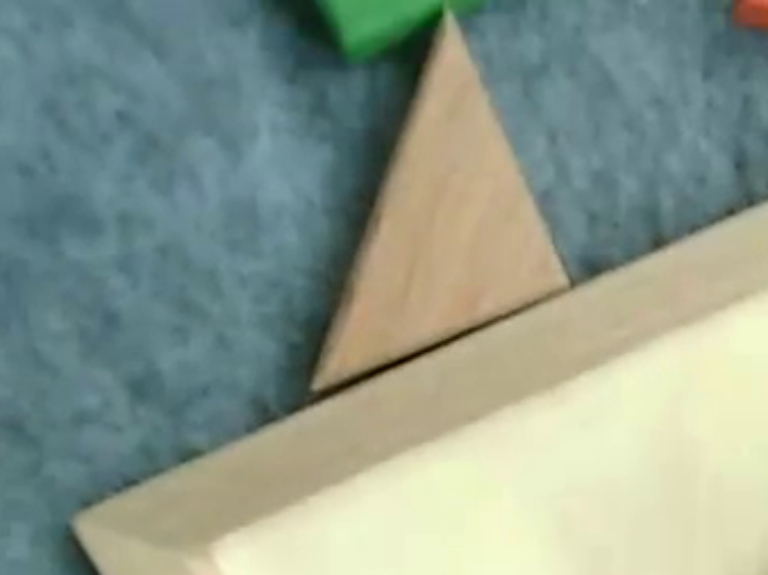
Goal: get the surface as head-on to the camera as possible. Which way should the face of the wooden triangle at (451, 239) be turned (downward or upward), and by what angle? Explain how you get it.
Normal (right, down, forward): [-0.06, 0.00, -1.00]
Result: turn it down by 3 deg
